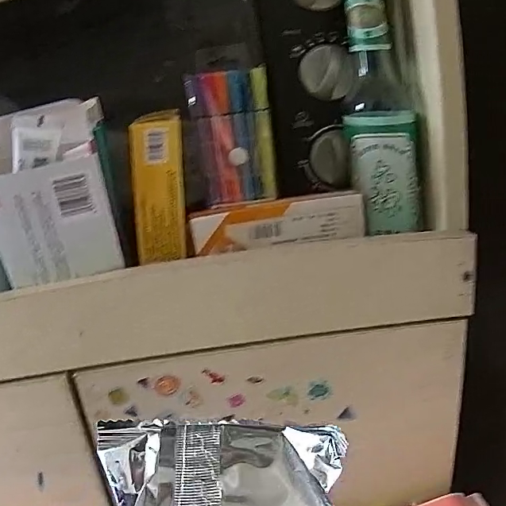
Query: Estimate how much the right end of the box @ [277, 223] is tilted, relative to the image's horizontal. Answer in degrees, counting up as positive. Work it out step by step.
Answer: Ends: right [364, 212]; left [190, 236]
Result: 8
